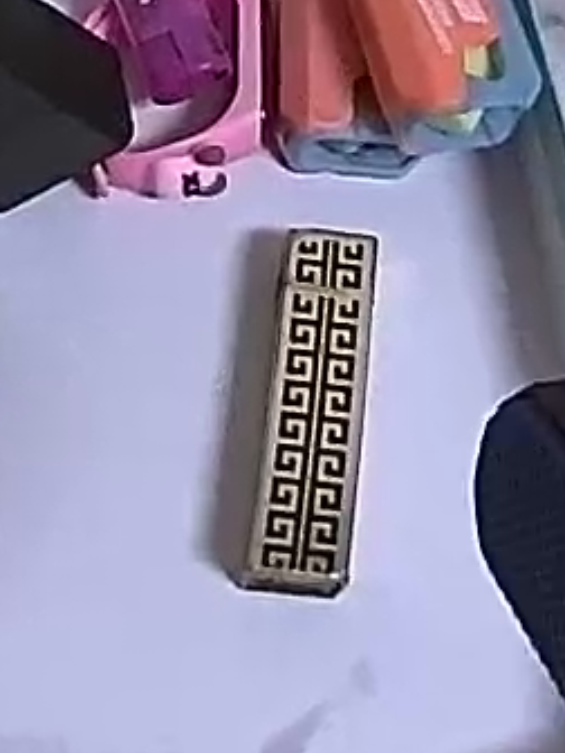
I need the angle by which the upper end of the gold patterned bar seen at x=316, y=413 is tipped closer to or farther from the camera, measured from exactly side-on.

Farther by 23°.

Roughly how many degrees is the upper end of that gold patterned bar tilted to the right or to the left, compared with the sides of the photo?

Right by 4°.

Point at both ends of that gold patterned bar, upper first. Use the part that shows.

x=327, y=228 and x=298, y=597

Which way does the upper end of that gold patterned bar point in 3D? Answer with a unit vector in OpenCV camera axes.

[0.06, -0.91, 0.41]

